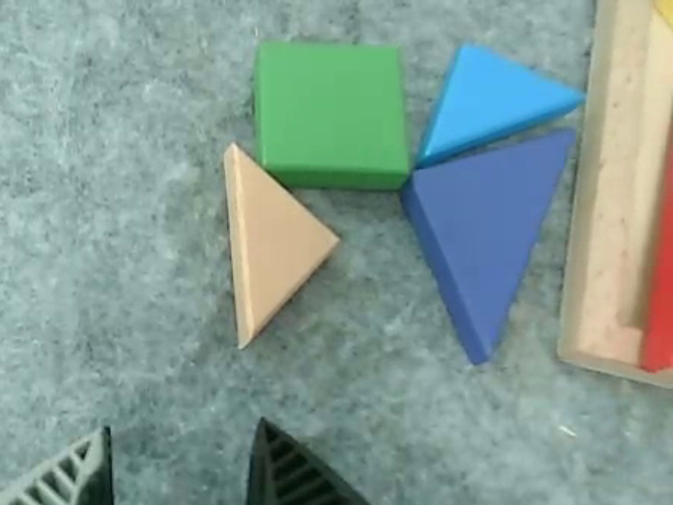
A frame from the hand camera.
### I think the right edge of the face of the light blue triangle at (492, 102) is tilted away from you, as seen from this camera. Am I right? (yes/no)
yes

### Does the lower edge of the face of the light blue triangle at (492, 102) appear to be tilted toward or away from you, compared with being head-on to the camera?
toward me

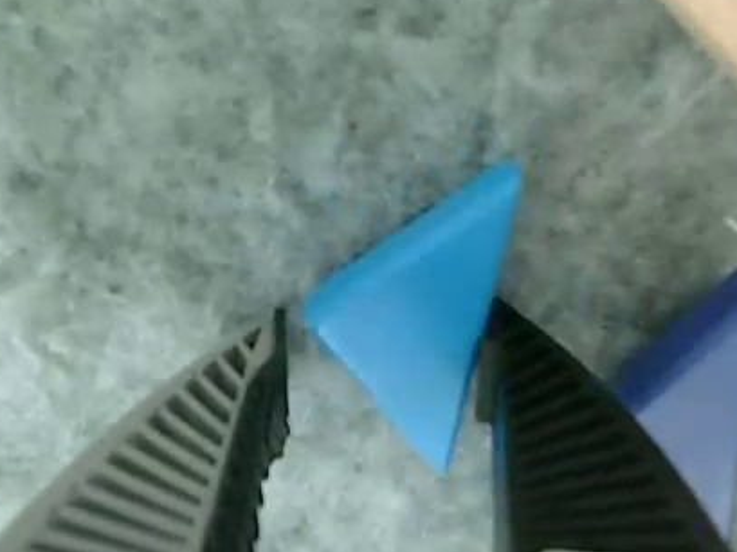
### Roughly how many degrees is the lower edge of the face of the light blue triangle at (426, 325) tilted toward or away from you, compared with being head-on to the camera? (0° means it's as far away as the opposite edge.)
away from me by 30 degrees

